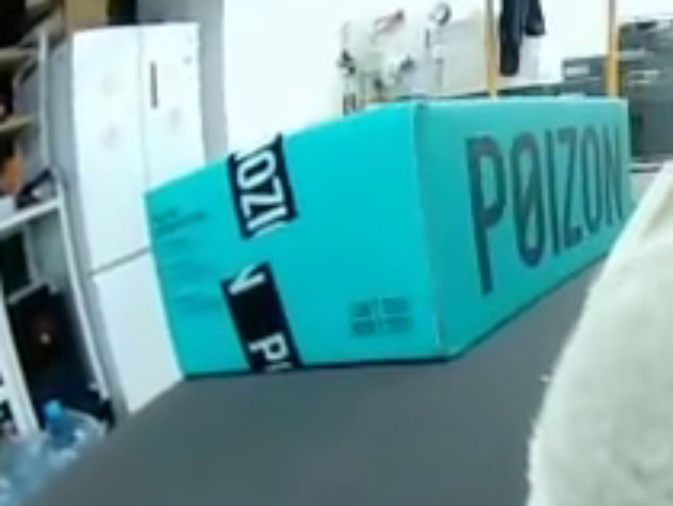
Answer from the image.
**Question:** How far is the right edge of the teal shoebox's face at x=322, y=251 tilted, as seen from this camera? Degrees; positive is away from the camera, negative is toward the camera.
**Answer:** -40

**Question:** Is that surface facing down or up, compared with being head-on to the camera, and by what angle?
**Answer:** down by 17°

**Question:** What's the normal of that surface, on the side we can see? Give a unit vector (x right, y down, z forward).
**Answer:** [-0.60, 0.23, -0.76]

